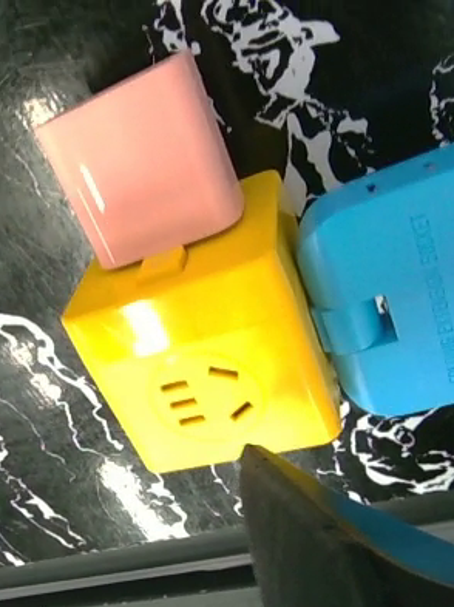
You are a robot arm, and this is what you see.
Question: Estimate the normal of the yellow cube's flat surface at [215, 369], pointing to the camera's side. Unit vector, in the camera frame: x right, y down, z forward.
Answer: (-0.06, 0.49, -0.87)

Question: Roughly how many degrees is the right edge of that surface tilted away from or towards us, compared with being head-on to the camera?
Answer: 6° towards

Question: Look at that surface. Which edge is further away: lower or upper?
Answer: lower

